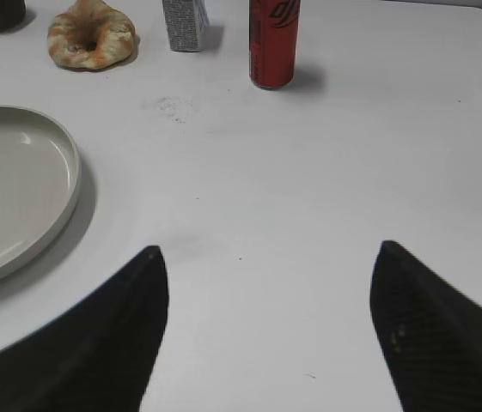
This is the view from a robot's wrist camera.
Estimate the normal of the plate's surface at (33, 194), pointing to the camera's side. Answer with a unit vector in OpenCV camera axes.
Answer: [-0.14, -0.49, -0.86]
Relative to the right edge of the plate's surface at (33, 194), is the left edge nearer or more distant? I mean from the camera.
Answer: More distant
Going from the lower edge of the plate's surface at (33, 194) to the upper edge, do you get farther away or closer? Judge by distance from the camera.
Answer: Farther away
